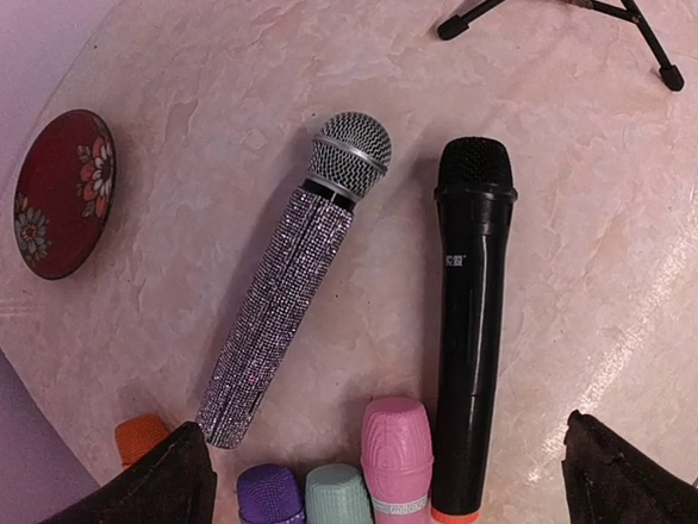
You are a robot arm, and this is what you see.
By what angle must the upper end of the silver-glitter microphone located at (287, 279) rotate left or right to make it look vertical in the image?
Turn it 26° left

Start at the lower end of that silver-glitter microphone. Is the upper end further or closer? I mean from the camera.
Closer

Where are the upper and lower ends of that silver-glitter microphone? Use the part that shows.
(371, 118) and (211, 444)

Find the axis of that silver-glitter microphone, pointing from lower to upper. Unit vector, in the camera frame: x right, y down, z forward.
[0.45, -0.88, -0.11]

